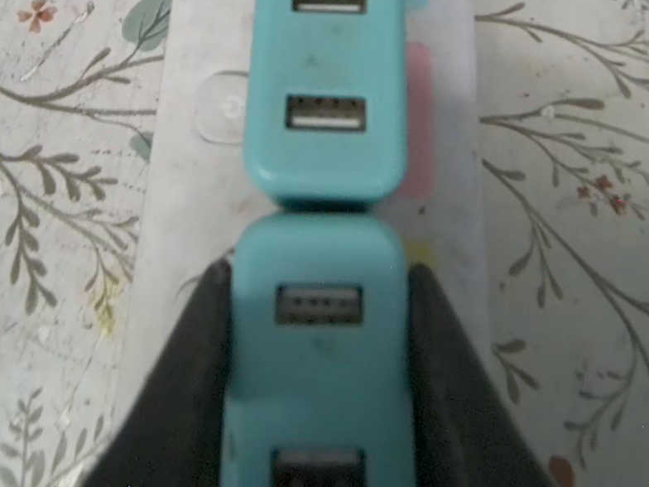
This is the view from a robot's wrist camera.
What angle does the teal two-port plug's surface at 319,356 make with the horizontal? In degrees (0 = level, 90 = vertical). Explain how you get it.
Normal (right, down, forward): x=0.00, y=0.18, z=-0.98
Up: x=-0.02, y=0.04, z=-1.00
Result: 8°
